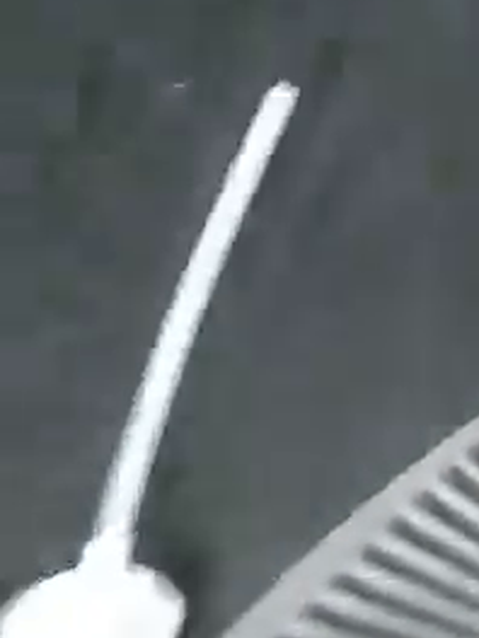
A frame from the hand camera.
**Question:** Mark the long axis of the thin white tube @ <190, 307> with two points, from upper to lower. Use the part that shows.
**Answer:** <279, 80> and <94, 556>

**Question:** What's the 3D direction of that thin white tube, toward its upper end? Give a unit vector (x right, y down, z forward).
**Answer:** [0.28, -0.80, -0.52]

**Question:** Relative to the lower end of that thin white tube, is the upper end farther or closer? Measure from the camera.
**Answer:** Closer

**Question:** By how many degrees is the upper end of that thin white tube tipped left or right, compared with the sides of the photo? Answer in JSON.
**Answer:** {"direction": "right", "degrees": 21}

